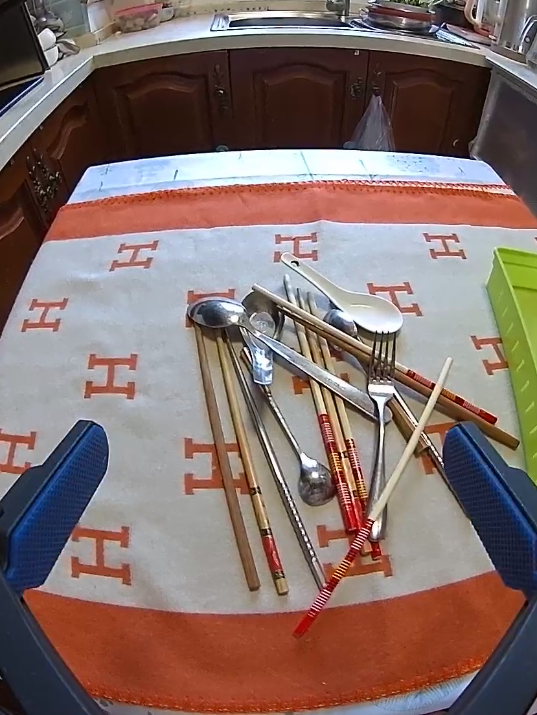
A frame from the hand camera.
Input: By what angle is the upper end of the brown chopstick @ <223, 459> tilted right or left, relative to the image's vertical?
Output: Left by 12 deg
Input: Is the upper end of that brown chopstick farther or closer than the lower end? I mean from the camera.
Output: Farther
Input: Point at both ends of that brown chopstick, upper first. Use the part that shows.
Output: <197, 324> and <255, 590>
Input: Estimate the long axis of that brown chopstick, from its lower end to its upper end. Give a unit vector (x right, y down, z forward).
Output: [-0.24, -0.81, 0.53]
